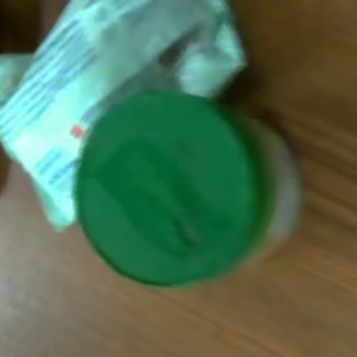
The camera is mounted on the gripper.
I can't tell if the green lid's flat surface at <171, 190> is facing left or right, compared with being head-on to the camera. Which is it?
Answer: Left.
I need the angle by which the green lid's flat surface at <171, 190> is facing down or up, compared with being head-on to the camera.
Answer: Down by 1 degree.
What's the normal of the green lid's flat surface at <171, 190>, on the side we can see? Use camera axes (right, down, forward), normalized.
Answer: x=-0.35, y=-0.01, z=-0.94
